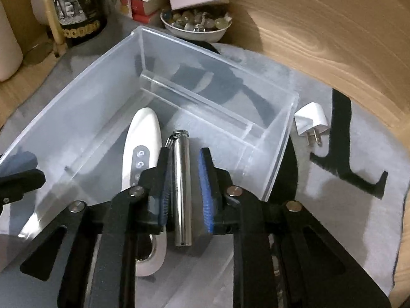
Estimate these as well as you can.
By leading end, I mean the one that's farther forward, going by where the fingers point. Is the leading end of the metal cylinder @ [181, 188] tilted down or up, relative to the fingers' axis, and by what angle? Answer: 44 degrees up
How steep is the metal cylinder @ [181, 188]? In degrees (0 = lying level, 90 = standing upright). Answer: 5 degrees
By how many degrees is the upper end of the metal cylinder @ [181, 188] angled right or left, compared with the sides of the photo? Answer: 2 degrees left
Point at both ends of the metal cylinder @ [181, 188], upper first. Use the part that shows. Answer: [179, 129] and [184, 246]
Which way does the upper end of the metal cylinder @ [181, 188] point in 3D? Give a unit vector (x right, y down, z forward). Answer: x=-0.09, y=-0.95, z=0.29
